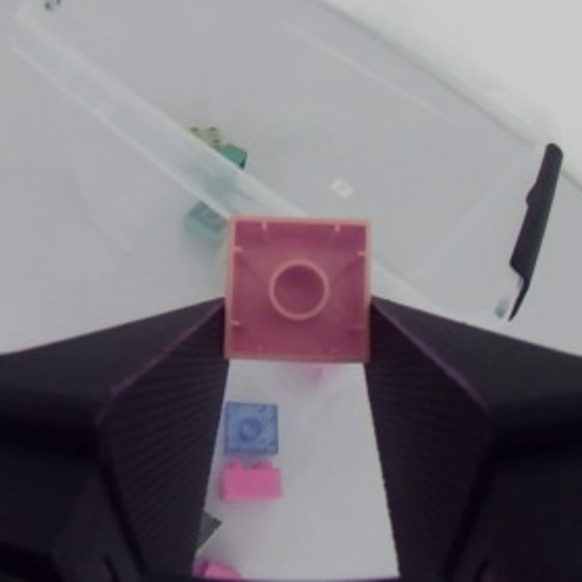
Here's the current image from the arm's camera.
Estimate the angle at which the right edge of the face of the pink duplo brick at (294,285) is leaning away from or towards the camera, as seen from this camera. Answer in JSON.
{"direction": "towards", "degrees": 2}
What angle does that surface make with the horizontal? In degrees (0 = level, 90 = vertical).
32 degrees
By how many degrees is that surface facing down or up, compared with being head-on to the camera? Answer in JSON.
{"direction": "up", "degrees": 1}
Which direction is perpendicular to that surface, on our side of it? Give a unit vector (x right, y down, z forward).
x=-0.05, y=-0.01, z=-1.00
